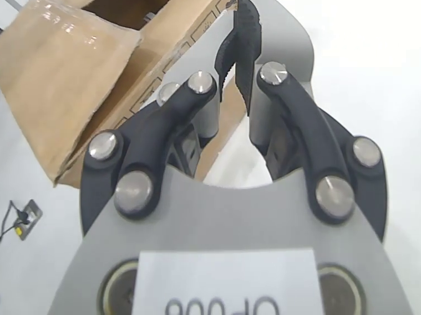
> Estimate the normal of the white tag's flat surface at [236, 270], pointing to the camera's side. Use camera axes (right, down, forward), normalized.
[-0.07, -0.38, -0.92]
